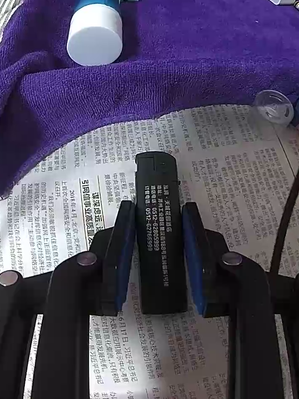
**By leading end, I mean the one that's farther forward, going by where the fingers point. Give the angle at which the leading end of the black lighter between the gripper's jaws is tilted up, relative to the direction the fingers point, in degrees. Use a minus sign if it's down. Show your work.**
Ends: upper (x=155, y=151); lower (x=166, y=313)
Axis, lower to upper (right, down, forward): (-0.05, -0.96, 0.28)
Fingers: (0.02, -0.46, 0.89)
Result: 46

